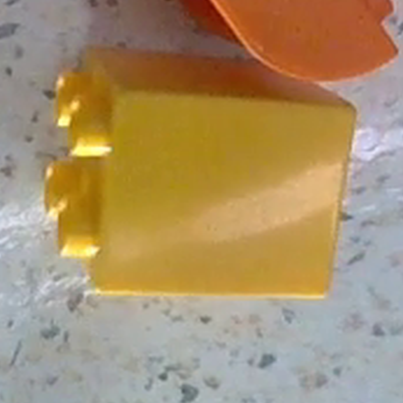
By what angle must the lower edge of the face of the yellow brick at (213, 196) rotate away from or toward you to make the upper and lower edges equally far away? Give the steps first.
Normal (right, down, forward): (0.26, 0.34, -0.90)
Result: turn it 20 deg toward me
